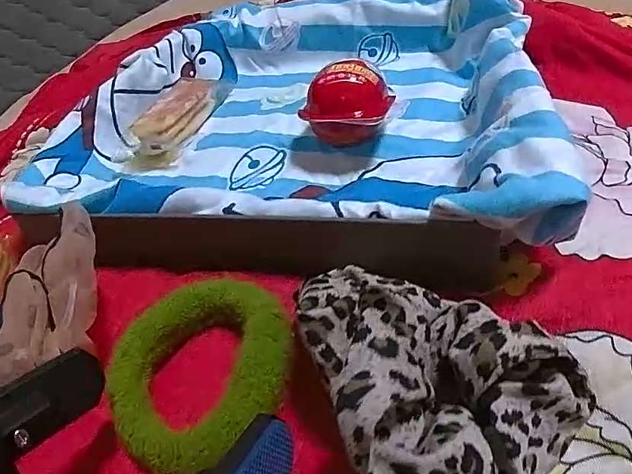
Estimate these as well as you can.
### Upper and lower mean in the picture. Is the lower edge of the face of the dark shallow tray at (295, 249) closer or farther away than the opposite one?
farther away

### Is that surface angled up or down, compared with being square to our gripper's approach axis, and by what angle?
down by 25 degrees

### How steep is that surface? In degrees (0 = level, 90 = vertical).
81 degrees

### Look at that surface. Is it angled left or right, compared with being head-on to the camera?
left

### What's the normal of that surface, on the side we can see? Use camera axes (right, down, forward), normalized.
[-0.32, 0.57, -0.76]

